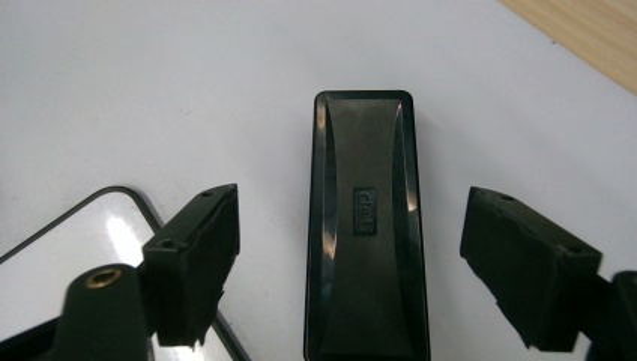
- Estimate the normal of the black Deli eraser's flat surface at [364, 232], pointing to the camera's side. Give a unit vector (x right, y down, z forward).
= (-0.06, -0.32, -0.94)
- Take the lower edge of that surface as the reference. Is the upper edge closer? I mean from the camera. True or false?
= False
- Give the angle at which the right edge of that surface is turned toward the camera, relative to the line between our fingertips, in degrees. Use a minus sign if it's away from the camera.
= 4
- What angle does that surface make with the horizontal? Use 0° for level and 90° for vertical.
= 1°
